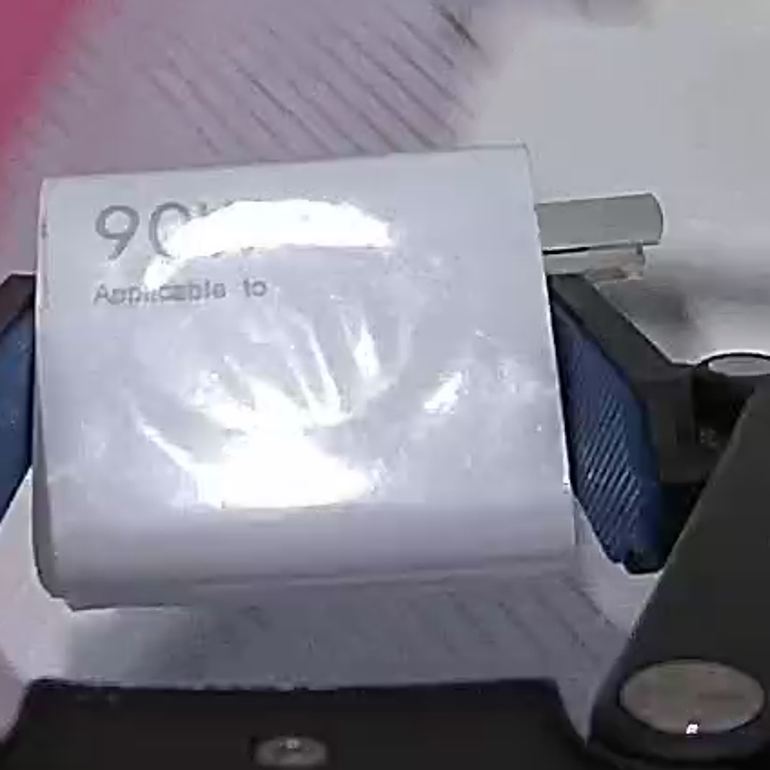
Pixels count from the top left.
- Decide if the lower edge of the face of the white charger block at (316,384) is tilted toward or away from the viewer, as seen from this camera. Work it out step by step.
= Normal (right, down, forward): (0.03, -0.23, -0.97)
Result: toward
